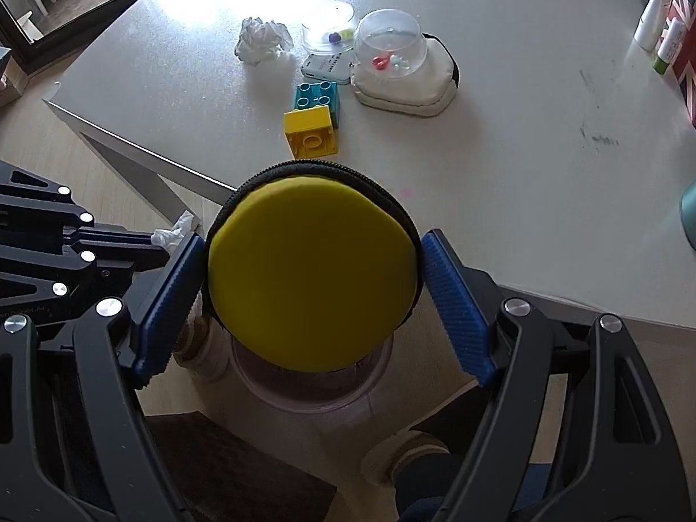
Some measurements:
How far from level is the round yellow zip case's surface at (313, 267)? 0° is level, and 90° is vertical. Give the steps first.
Normal (right, down, forward): [0.12, 0.33, -0.94]
Up: [-0.09, -0.30, -0.95]
Result: 39°.

